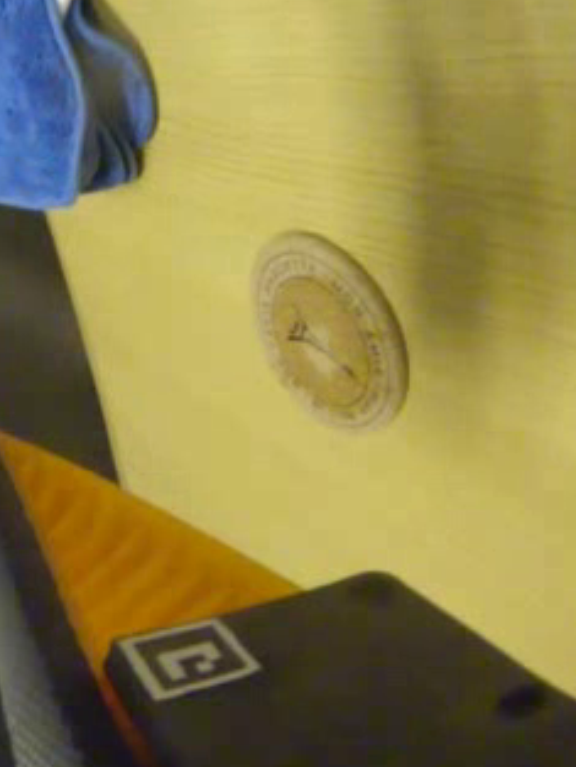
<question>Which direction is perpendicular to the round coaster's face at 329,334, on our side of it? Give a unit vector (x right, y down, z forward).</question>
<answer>(-0.76, 0.47, -0.44)</answer>
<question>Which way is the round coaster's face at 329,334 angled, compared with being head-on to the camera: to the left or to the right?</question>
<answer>left</answer>
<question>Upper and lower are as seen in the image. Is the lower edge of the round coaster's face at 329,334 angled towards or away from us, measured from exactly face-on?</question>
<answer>away</answer>
